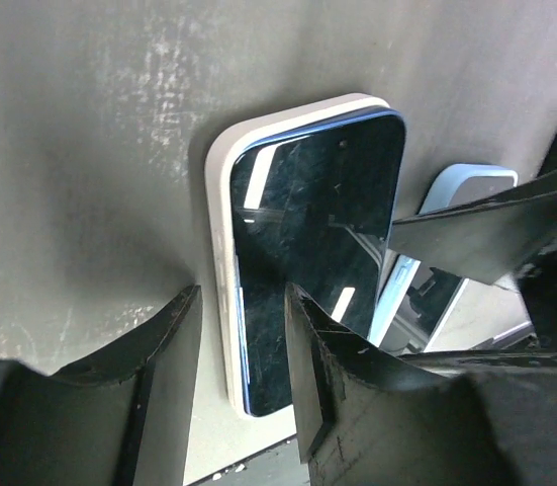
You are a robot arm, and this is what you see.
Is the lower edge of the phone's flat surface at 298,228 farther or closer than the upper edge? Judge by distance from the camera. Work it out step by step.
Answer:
Normal (right, down, forward): (0.51, 0.49, -0.70)
Result: farther
